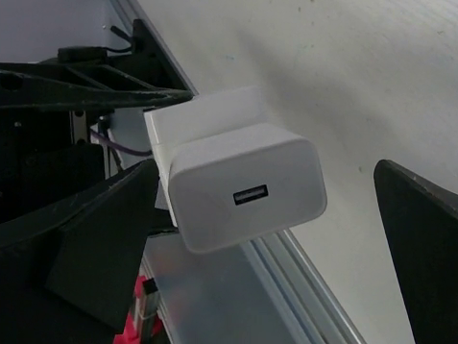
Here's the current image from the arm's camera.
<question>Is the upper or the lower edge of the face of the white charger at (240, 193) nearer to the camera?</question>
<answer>Upper</answer>
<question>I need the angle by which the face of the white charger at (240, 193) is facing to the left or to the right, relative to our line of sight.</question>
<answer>8 degrees right</answer>
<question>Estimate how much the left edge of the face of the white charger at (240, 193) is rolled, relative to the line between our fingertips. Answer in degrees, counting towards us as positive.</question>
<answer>12</answer>
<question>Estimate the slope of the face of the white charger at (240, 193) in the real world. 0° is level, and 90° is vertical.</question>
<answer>67 degrees</answer>
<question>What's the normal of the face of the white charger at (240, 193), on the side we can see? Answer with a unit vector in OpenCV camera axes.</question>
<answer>x=0.10, y=0.26, z=-0.96</answer>
